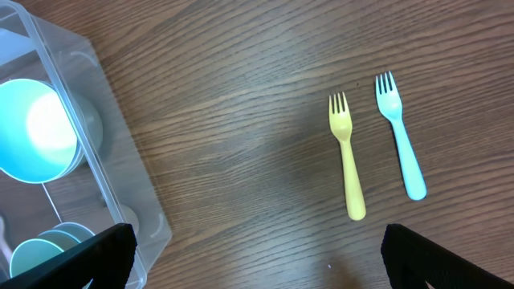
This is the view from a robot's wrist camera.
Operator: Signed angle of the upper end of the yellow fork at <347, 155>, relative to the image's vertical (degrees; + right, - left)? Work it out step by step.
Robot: Ends: upper <335, 94>; lower <359, 220>
Result: -11
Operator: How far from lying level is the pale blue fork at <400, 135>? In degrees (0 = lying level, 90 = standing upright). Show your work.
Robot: Ends: upper <380, 74>; lower <420, 200>
Axis, lower to upper (right, down, forward): (-0.35, -0.93, -0.10)
Up: (-0.11, 0.15, -0.98)
Result: 1°
